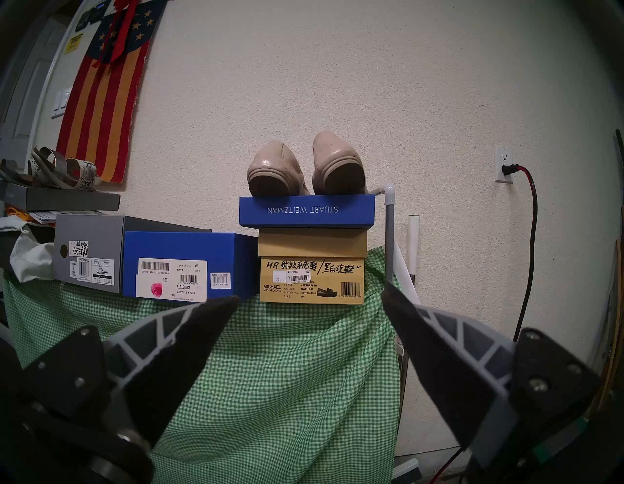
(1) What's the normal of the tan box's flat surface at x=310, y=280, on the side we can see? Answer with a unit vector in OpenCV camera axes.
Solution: [-0.04, 0.01, -1.00]
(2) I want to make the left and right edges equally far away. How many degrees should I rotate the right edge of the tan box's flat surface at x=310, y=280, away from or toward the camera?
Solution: turn it away from the camera by 3 deg
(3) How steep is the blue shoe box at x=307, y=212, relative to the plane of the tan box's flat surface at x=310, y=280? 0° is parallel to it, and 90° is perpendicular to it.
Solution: 6 deg
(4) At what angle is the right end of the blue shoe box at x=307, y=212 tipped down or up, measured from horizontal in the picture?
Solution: 0 deg
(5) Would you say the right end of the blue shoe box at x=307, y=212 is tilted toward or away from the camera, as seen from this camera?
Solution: toward the camera
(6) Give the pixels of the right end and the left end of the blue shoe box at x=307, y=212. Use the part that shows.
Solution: x=374, y=212 and x=239, y=212
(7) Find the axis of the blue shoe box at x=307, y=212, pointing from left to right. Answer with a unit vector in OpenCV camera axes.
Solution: [0.99, 0.01, -0.14]
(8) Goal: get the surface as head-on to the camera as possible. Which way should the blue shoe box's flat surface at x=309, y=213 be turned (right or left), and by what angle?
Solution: turn it right by 9 deg
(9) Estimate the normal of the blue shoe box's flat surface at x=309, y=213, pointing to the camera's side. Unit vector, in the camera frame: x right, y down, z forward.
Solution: [-0.15, 0.11, -0.98]
